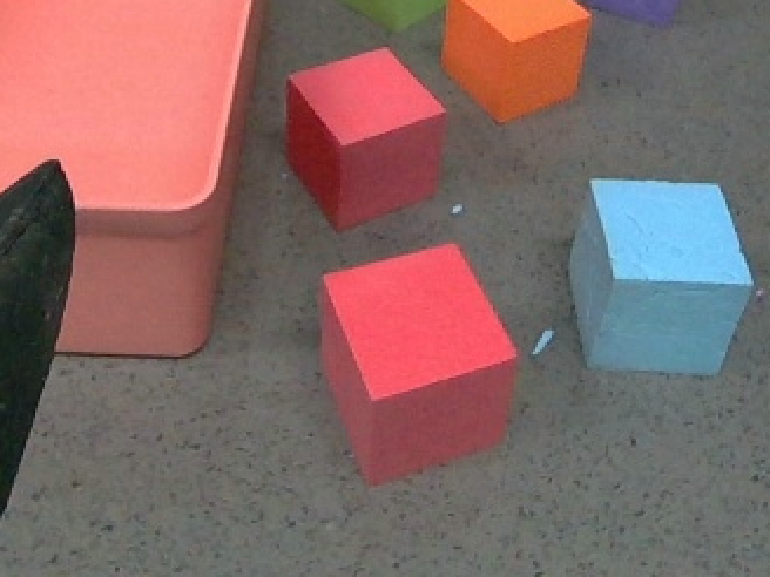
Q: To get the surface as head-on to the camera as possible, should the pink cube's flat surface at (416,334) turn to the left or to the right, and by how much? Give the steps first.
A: Normal (right, down, forward): (0.05, -0.62, -0.78)
Result: turn it 5 degrees left
